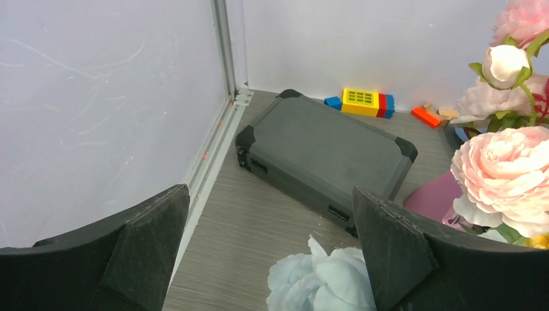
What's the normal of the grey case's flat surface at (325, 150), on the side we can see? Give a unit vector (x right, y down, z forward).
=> (-0.02, -0.61, -0.79)
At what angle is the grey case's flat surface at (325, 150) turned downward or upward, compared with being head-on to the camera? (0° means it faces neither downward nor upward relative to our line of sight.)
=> upward by 39 degrees
